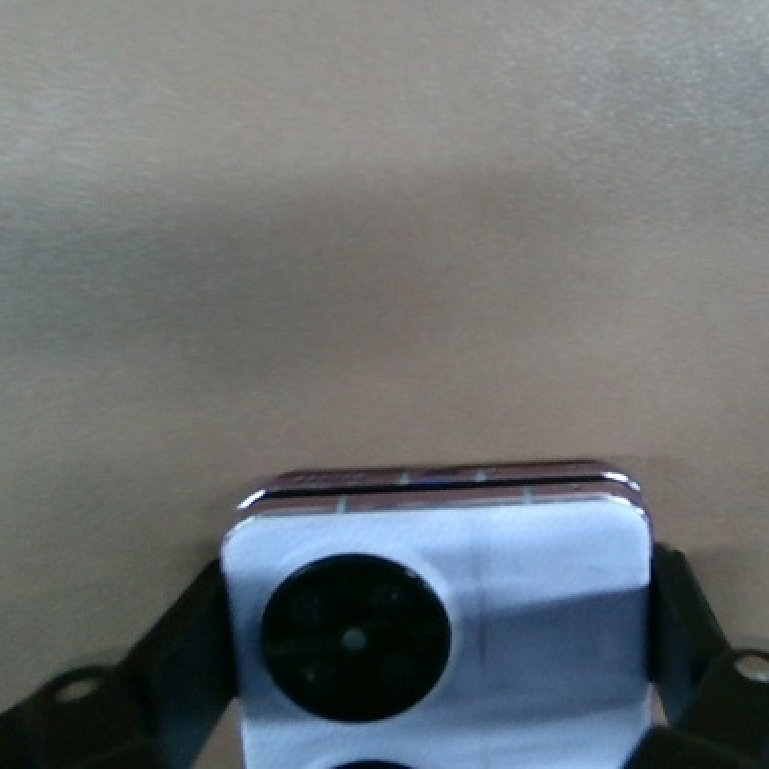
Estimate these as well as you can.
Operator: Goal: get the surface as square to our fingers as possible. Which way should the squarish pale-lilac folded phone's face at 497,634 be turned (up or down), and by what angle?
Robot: turn it 2° up
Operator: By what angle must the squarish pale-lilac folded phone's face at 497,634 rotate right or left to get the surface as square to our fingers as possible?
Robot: turn it 6° left
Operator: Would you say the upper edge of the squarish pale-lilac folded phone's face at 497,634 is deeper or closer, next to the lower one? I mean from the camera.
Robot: closer
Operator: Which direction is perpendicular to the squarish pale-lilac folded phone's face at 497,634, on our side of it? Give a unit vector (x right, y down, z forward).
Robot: (-0.04, 0.26, -0.97)
